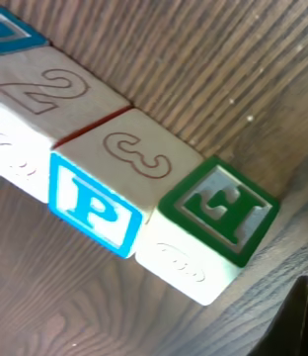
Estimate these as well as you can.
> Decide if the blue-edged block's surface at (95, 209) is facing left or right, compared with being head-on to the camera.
left
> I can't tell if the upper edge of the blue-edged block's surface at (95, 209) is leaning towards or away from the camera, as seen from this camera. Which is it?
towards
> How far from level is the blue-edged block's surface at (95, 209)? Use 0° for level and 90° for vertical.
1°
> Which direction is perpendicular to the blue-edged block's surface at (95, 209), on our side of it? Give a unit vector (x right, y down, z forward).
x=-0.61, y=0.54, z=-0.58
